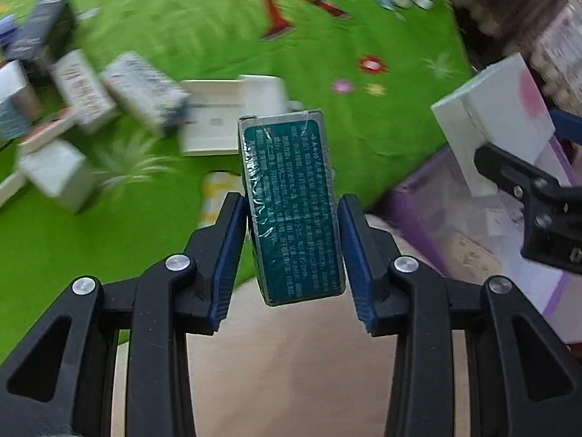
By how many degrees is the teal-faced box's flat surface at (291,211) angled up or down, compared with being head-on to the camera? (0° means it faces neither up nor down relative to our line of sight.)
7 degrees down
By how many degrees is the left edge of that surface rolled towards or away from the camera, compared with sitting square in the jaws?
7 degrees towards the camera
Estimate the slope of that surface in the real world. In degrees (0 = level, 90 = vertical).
21 degrees
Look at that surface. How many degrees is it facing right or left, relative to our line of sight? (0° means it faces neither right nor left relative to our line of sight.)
8 degrees right
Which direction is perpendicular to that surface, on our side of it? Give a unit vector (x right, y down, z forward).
[0.14, 0.14, -0.98]
